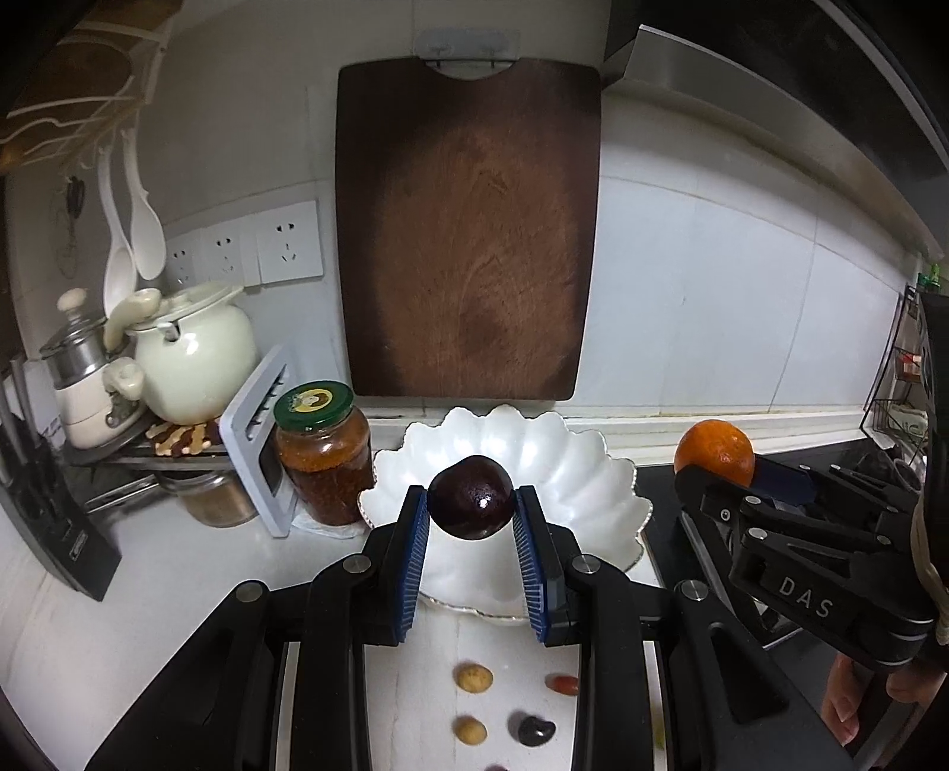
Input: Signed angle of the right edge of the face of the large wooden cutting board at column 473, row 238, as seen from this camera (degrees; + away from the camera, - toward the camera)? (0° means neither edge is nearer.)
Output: 0
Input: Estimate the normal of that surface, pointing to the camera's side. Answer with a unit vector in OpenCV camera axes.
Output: x=0.00, y=0.48, z=-0.88
